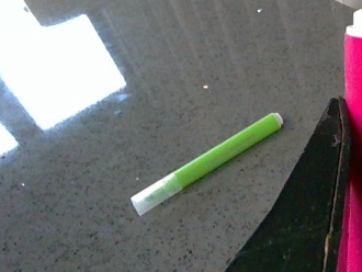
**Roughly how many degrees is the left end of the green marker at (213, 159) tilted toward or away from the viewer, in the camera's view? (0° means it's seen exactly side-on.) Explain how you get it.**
Ends: left (134, 206); right (282, 117)
Axis, right to left (right, down, forward): [-0.88, 0.48, 0.04]
Result: 0 deg

